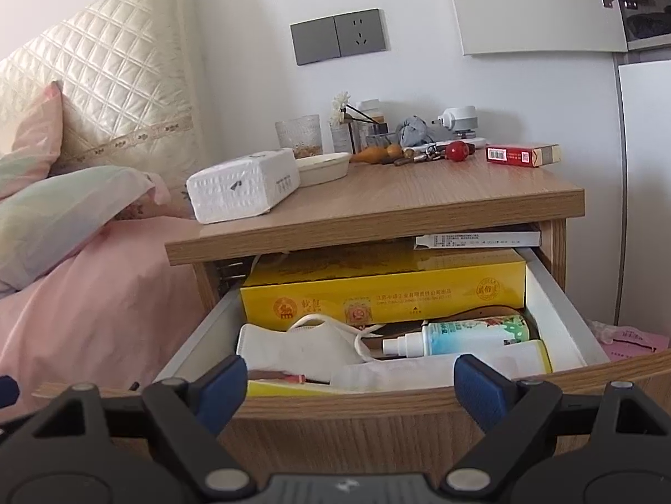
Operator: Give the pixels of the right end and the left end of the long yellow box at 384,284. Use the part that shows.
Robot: 526,276 and 241,290
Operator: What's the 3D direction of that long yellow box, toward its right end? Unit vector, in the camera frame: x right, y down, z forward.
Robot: (0.99, -0.06, -0.15)
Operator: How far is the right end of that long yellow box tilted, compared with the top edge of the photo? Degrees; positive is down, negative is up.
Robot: -3
